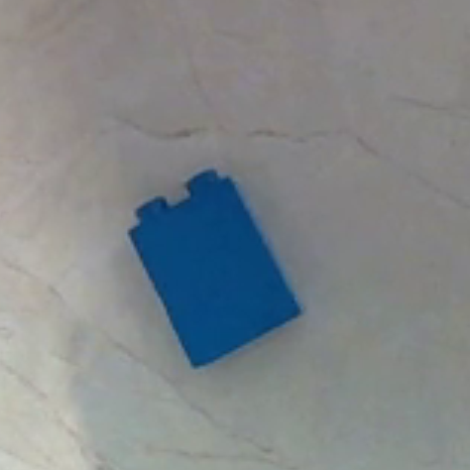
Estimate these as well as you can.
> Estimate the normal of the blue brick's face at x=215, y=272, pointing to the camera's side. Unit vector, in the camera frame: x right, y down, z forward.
(-0.14, -0.06, -0.99)
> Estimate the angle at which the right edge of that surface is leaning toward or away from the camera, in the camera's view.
toward by 9°
